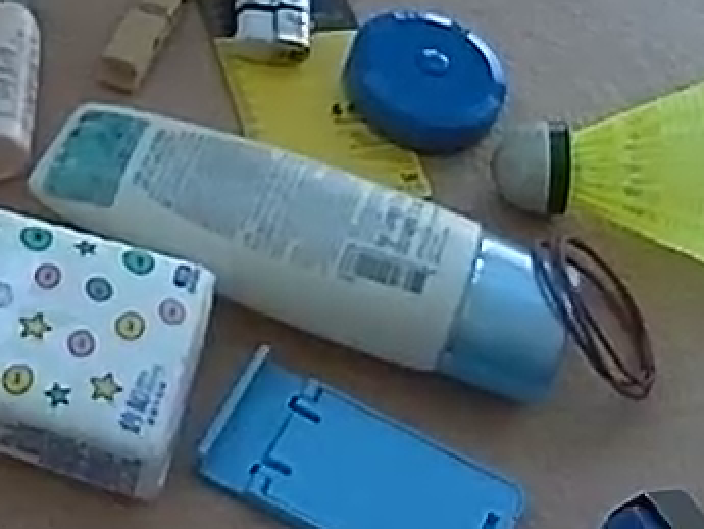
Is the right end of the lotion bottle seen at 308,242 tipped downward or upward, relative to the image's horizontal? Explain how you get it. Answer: Ends: right 567,351; left 48,131
Result: down
